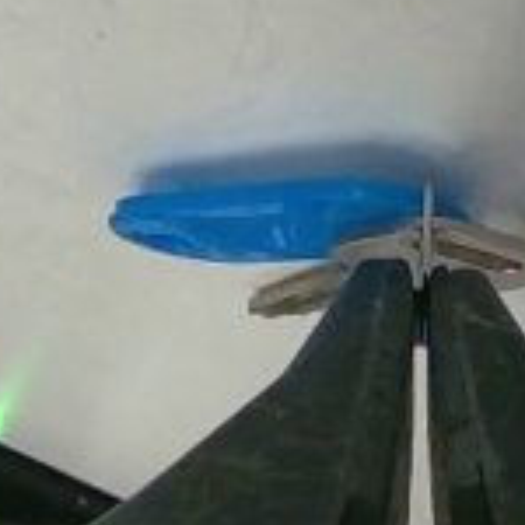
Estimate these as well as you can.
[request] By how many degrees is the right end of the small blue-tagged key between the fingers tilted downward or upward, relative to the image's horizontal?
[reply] up by 4°
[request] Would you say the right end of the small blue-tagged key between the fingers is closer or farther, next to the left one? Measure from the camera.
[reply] closer
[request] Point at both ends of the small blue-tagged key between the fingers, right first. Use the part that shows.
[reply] 423,208 and 110,231
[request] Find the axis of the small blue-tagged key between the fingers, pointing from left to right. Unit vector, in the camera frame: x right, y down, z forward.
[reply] x=0.82, y=-0.04, z=-0.57
